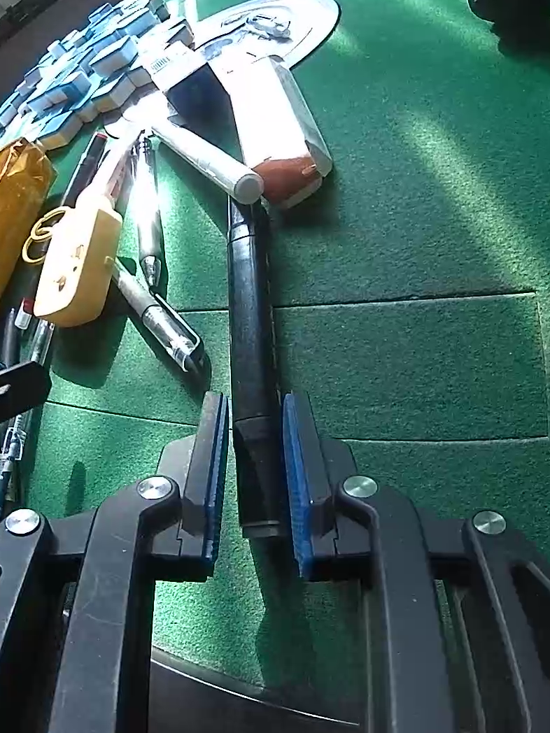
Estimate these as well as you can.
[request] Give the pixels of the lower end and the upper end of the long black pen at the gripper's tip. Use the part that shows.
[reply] [266, 538] and [241, 198]
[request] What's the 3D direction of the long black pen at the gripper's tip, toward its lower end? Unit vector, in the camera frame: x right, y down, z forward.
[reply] [0.09, 0.87, -0.48]
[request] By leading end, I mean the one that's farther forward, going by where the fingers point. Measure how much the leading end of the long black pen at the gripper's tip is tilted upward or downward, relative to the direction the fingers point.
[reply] Up by 37 degrees
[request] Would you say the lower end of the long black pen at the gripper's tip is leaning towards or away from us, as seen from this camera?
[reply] Towards
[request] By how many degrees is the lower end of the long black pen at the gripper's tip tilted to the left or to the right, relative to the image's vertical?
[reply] Right by 4 degrees
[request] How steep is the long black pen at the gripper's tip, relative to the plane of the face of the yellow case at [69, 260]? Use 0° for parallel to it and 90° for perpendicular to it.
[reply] 9 degrees
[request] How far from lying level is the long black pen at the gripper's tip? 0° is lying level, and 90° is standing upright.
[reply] 3 degrees
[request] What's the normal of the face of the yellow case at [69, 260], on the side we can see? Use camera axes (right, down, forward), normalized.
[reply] [-0.52, -0.22, -0.83]
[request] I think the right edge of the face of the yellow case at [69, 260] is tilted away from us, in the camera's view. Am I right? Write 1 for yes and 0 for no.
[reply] 0
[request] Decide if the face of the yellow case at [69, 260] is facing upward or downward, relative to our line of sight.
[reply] Up
